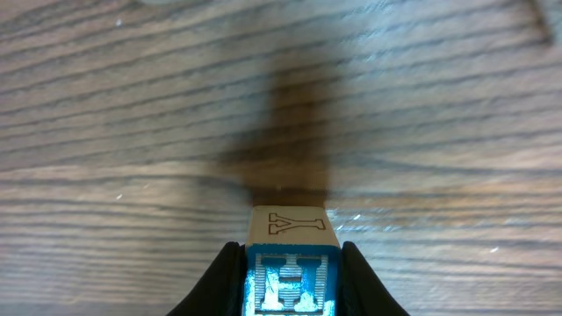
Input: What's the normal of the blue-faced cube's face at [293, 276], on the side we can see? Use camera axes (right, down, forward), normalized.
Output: (0.03, 0.02, -1.00)
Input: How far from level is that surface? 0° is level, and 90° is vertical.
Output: 16 degrees.
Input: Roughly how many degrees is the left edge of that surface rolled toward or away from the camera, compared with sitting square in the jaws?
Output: Toward by 2 degrees.
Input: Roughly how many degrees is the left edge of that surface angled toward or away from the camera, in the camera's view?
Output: Toward by 4 degrees.
